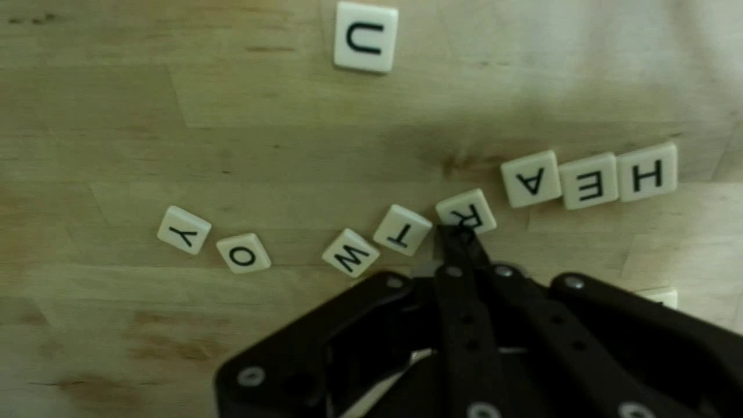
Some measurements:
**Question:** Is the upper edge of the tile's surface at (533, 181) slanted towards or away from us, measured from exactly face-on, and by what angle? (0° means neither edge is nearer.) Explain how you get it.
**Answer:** Normal (right, down, forward): [-0.12, 0.54, -0.83]
Result: Towards by 30°.

